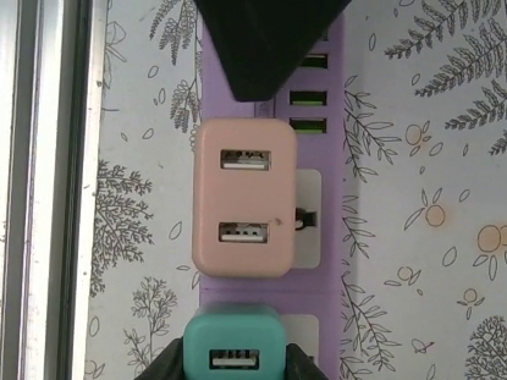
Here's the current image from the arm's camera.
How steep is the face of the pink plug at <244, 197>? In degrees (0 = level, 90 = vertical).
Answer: 2 deg
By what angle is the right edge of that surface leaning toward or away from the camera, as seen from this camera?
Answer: 2 deg away
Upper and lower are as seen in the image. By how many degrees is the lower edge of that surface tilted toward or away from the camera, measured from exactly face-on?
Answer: 8 deg toward
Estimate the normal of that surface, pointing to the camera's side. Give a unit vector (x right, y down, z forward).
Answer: (0.05, -0.16, -0.99)
